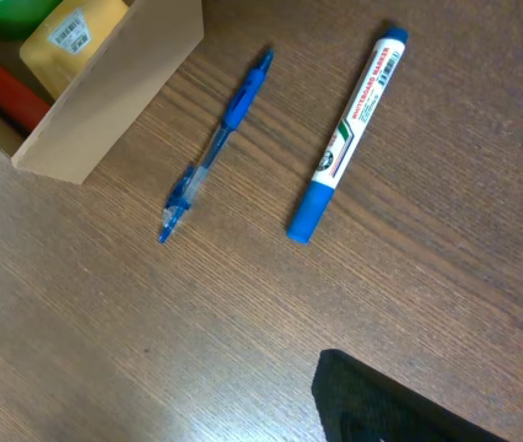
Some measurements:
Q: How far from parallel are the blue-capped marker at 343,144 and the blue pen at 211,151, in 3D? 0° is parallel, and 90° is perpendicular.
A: 8°.
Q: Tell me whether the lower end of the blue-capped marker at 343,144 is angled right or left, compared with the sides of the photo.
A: Left.
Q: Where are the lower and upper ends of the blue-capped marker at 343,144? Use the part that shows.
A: 294,240 and 401,29
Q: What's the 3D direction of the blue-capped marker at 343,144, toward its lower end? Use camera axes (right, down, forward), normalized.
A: [-0.43, 0.90, -0.02]
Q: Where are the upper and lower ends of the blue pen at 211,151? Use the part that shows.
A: 274,52 and 155,239
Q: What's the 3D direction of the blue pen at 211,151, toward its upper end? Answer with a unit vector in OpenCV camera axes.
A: [0.55, -0.84, 0.00]
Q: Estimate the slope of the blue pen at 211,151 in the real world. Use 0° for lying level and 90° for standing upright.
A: 3°.
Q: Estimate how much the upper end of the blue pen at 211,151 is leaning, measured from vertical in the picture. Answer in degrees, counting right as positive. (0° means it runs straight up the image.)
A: 32
